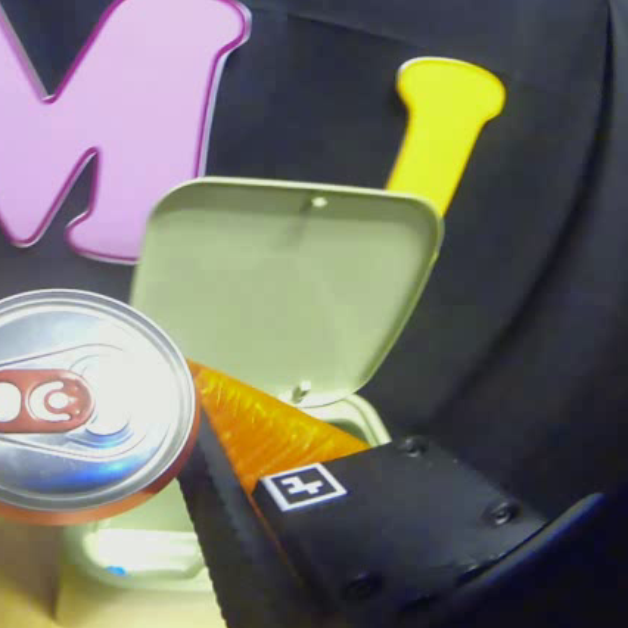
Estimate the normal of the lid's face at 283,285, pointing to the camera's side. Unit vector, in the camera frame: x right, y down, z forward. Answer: (0.30, 0.57, -0.77)
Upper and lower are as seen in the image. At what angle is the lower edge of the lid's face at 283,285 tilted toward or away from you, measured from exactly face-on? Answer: Away by 32 degrees
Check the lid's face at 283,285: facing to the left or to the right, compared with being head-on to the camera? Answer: Right
